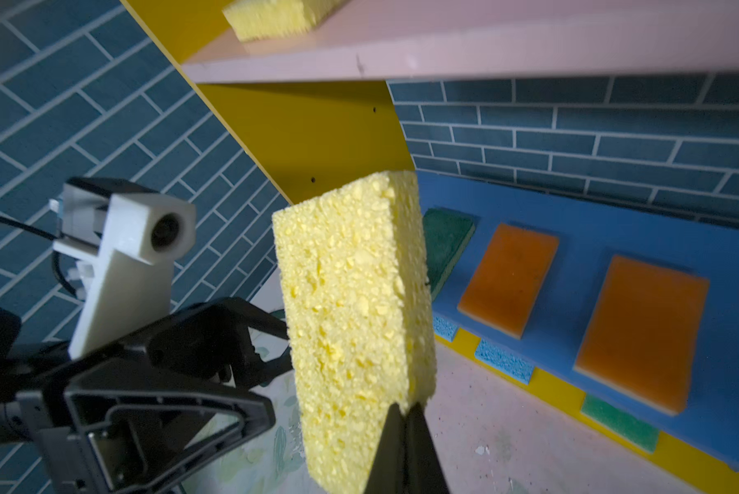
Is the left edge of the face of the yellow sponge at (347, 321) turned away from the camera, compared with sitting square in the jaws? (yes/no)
Yes
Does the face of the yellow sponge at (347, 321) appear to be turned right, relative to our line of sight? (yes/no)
No
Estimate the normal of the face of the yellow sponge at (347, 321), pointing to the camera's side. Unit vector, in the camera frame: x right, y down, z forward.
x=-0.70, y=0.06, z=-0.71
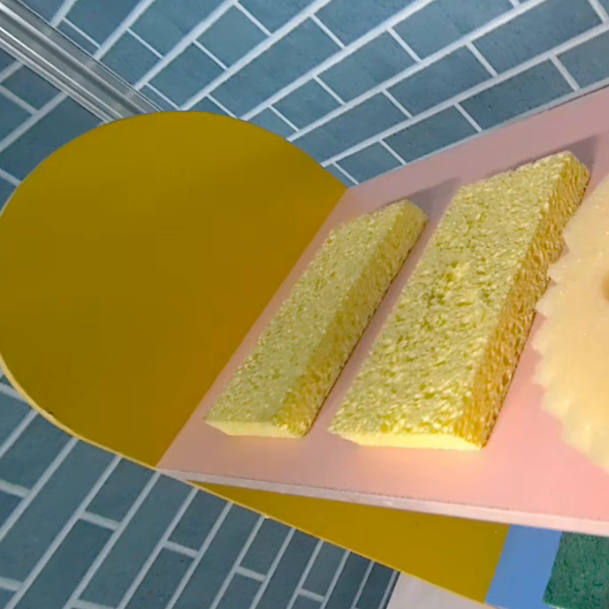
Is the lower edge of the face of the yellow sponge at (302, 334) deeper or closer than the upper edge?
Closer
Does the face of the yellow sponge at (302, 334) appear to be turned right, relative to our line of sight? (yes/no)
No
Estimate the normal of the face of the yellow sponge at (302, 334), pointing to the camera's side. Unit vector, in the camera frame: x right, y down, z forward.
x=-0.77, y=-0.56, z=-0.32
